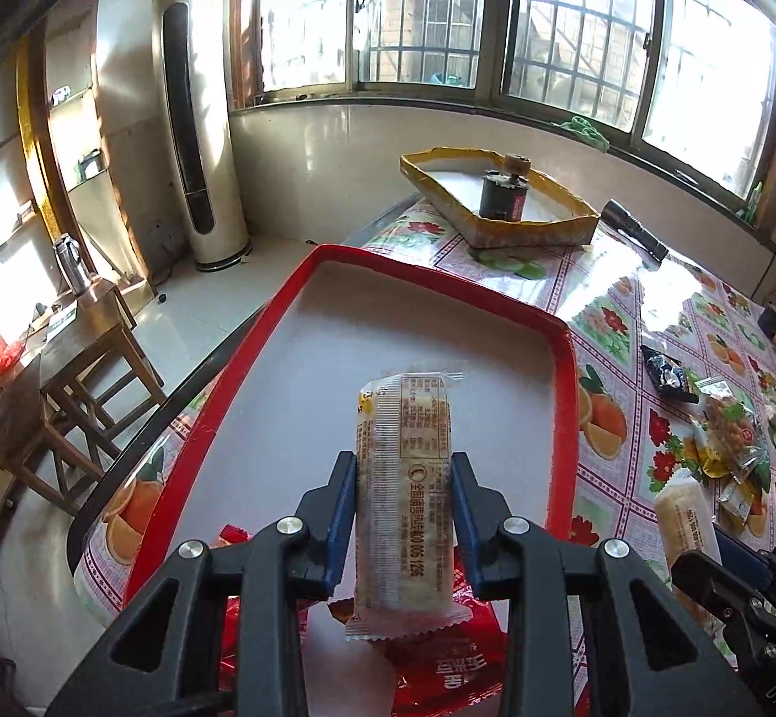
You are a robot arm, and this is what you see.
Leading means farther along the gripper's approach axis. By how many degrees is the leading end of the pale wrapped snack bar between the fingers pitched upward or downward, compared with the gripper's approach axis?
up by 49 degrees

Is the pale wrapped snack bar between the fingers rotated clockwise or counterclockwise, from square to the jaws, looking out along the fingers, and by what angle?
CW by 1 degree

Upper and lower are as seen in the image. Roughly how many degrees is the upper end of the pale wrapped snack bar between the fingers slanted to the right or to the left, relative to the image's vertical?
right by 1 degree

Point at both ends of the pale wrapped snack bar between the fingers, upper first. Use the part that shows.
[406, 371] and [402, 644]

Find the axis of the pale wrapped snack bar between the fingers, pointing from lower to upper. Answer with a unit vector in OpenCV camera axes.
(0.03, -0.88, 0.47)

